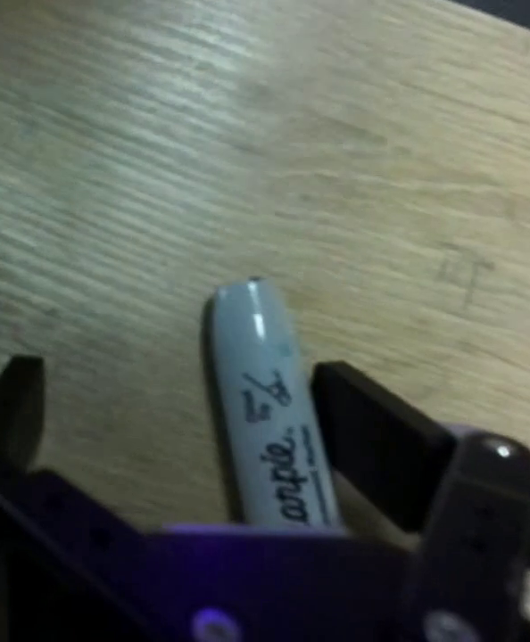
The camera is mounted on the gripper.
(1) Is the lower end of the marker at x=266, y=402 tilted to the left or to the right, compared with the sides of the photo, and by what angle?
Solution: 13° to the right
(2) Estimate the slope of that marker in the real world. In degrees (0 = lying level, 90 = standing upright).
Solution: 1°
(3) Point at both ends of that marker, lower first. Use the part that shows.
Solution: x=295, y=532 and x=239, y=280
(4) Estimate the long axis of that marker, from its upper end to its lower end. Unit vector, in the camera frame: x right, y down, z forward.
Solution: (0.21, 0.97, -0.12)
